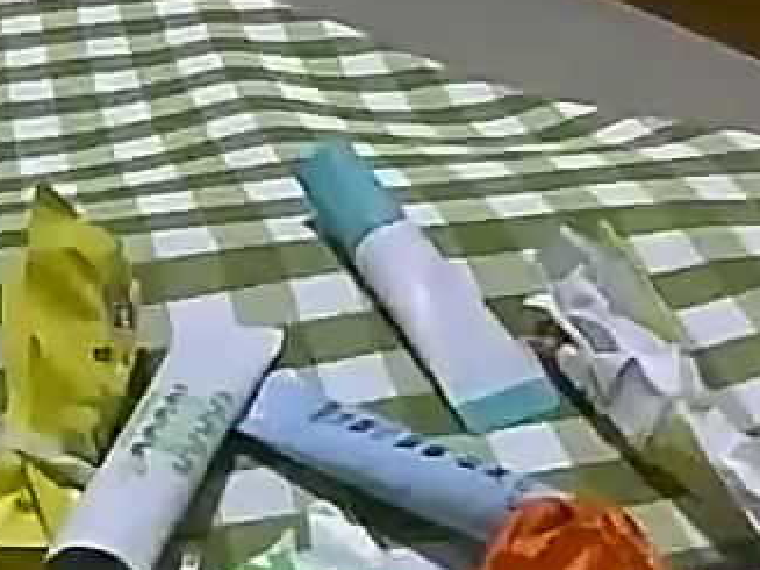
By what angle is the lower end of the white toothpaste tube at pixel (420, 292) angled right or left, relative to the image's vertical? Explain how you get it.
Ends: lower (532, 433); upper (307, 152)
Result: right by 39°
